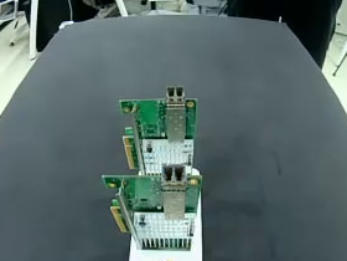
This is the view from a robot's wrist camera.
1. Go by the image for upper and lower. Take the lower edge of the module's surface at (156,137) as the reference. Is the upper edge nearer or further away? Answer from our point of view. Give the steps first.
Normal (right, down, forward): (-0.09, 0.66, -0.74)
Result: Nearer.
